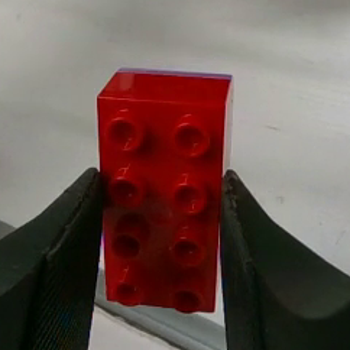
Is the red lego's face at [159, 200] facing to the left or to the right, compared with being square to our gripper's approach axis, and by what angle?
7 deg left
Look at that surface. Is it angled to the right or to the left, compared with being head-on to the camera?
Left
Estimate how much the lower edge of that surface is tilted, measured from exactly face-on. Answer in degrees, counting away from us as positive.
28
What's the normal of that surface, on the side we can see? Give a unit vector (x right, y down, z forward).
x=-0.12, y=0.43, z=-0.89
